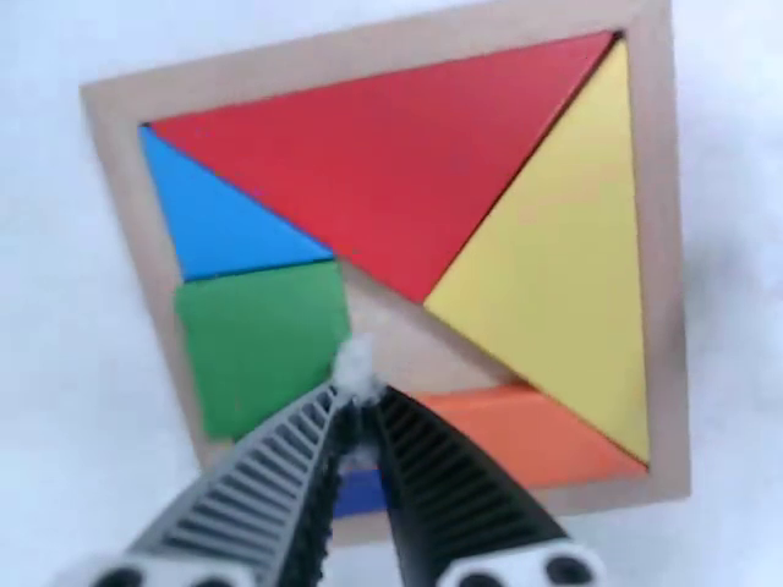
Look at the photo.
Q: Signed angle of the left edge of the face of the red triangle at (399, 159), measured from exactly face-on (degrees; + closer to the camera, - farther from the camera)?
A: -1
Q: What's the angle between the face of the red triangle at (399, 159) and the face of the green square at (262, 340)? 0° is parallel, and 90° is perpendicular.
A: 2 degrees
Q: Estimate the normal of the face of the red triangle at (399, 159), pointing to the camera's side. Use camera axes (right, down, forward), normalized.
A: (-0.02, 0.24, -0.97)
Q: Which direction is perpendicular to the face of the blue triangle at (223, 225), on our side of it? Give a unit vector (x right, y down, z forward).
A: (-0.03, 0.25, -0.97)
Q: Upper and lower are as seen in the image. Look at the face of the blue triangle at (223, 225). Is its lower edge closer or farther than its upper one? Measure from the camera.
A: farther
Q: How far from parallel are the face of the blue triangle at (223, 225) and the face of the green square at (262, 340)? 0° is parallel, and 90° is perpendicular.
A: 1 degree
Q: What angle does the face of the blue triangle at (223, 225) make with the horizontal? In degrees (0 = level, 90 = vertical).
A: 2 degrees
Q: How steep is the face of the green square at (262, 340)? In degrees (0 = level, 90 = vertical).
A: 3 degrees
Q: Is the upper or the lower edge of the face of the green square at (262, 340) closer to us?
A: upper
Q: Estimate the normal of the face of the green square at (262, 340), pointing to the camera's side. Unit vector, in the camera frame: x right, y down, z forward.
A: (-0.01, 0.26, -0.97)
